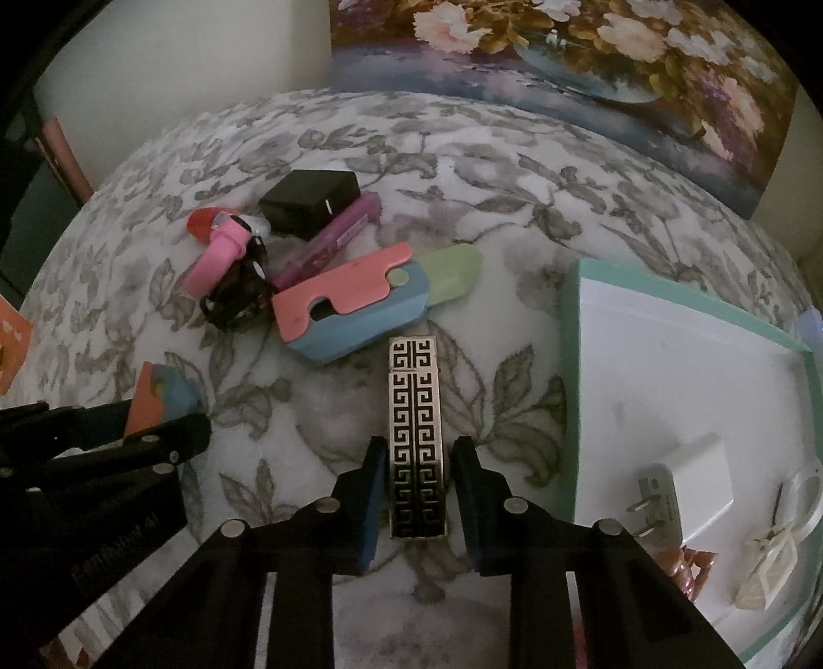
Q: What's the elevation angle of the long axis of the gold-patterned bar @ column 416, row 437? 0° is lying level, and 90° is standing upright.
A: 1 degree
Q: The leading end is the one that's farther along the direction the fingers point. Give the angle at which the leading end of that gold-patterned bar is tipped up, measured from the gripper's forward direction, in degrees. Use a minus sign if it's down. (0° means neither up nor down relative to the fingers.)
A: 53
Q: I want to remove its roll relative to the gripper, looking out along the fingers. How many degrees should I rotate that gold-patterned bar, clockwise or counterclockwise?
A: turn it 2 degrees clockwise
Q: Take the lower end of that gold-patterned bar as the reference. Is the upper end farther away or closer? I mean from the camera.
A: farther away
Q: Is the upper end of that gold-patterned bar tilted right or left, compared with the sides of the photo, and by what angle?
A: 2 degrees left
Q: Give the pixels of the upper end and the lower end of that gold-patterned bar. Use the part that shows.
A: column 413, row 336 and column 418, row 538
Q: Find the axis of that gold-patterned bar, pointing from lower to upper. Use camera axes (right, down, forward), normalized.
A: [-0.02, -0.89, 0.45]
